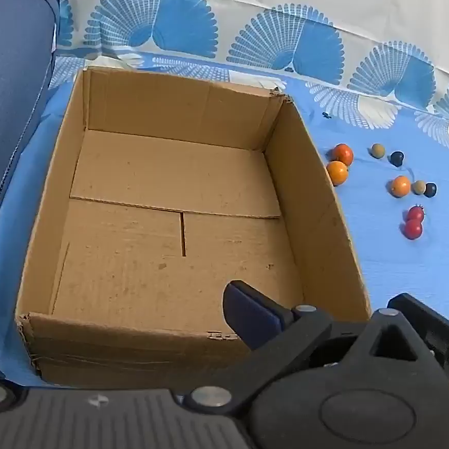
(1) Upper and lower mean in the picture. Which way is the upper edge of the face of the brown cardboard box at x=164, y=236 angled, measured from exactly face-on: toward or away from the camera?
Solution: away from the camera
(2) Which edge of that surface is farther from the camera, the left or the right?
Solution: the right edge
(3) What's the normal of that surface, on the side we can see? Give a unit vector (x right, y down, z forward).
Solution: x=0.29, y=-0.61, z=-0.74
